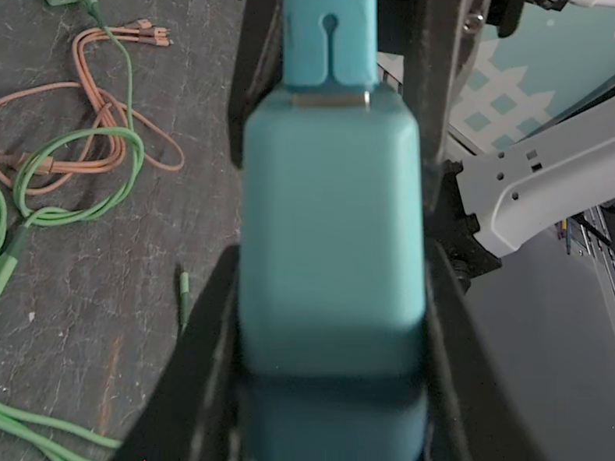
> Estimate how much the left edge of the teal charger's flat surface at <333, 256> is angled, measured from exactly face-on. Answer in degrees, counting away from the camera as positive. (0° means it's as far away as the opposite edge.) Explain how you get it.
Normal (right, down, forward): x=-0.05, y=0.23, z=-0.97
Result: 0
